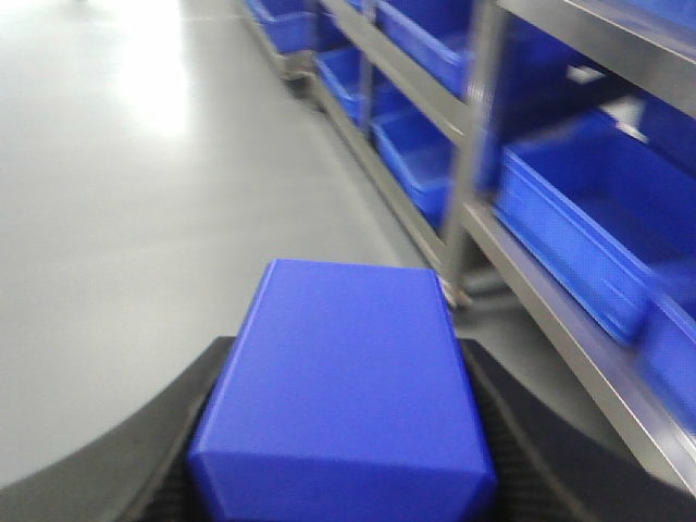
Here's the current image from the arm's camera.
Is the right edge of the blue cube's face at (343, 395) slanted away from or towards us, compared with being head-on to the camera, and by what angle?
away by 4 degrees
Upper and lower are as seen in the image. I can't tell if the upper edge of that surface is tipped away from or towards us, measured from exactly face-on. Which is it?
away
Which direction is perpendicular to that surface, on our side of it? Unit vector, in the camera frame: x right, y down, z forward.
(0.05, -0.88, -0.48)
